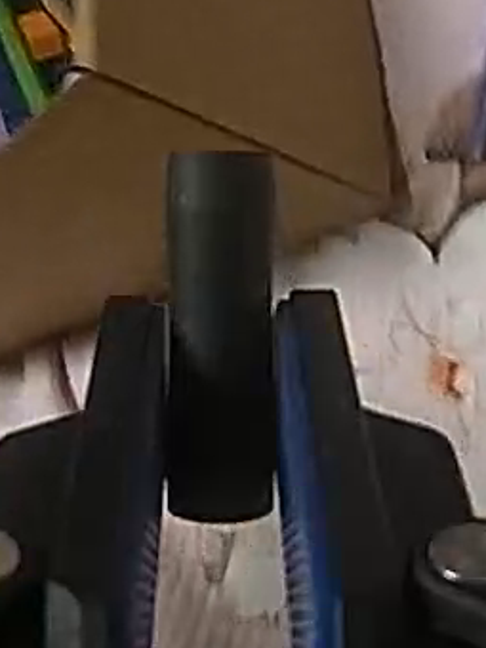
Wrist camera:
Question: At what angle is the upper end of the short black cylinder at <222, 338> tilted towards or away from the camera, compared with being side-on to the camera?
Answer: 0 degrees

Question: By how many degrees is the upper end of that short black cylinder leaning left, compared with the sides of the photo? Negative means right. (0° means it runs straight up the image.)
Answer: 0

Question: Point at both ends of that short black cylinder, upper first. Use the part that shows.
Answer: <222, 151> and <223, 525>

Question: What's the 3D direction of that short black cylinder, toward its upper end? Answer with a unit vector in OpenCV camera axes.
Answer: (-0.01, -1.00, 0.01)

